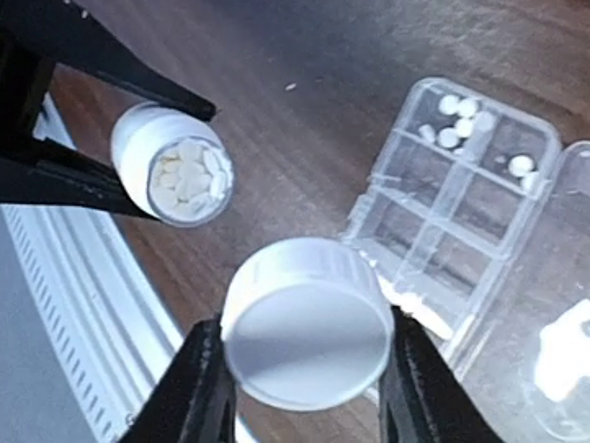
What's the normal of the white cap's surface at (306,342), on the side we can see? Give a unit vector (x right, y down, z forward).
(0.02, 0.40, -0.92)
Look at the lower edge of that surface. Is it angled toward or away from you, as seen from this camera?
away
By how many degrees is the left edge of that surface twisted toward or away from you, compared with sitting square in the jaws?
2 deg toward
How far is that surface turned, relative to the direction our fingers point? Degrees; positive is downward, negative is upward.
-18
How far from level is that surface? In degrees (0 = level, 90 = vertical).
48 deg
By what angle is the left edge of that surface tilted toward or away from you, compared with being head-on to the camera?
3 deg toward
